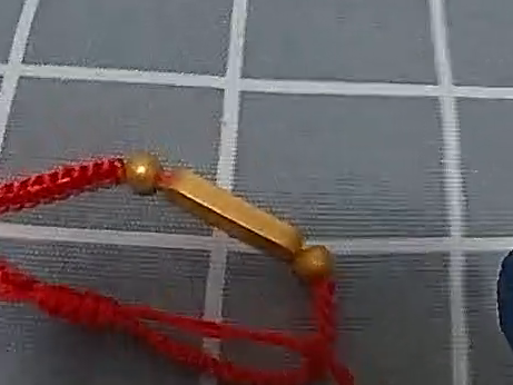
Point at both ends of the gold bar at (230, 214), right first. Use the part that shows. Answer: (300, 251) and (161, 176)
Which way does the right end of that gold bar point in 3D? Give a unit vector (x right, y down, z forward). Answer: [0.88, 0.47, -0.07]
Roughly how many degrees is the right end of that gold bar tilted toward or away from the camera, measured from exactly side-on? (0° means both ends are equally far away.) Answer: toward by 5°
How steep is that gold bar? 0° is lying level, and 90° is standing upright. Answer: 0°
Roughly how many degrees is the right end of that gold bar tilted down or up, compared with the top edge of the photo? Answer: down by 28°
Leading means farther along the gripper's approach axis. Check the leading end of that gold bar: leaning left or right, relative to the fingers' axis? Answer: left
